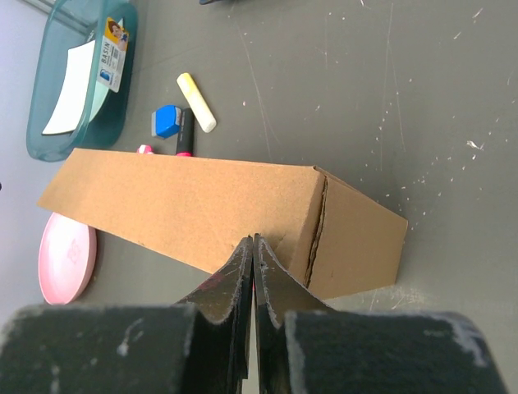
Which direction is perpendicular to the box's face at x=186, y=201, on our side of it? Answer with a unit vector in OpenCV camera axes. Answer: [-0.53, -0.34, -0.78]
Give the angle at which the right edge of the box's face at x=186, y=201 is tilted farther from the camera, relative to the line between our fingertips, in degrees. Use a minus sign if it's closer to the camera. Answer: -32
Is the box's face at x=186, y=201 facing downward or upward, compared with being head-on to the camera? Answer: upward
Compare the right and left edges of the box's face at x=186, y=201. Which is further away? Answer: the left edge
